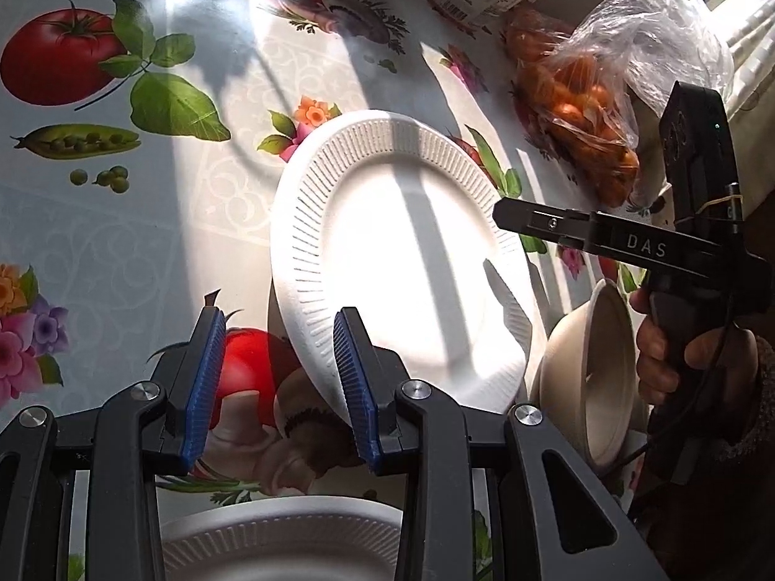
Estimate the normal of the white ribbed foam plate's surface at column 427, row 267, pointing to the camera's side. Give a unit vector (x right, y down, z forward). x=0.59, y=-0.18, z=-0.79
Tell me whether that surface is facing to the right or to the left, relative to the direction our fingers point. Right
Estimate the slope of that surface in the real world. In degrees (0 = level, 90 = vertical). 1 degree
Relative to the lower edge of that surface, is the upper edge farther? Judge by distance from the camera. Yes
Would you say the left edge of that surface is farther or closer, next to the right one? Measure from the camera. Closer
